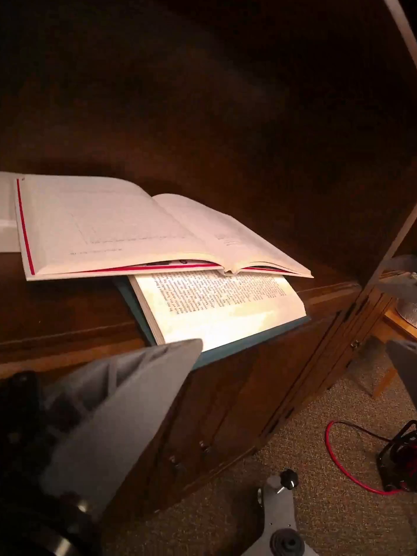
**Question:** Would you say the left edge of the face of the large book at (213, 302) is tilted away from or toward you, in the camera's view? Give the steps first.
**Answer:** Normal (right, down, forward): x=0.48, y=-0.65, z=-0.58
Result: Toward me

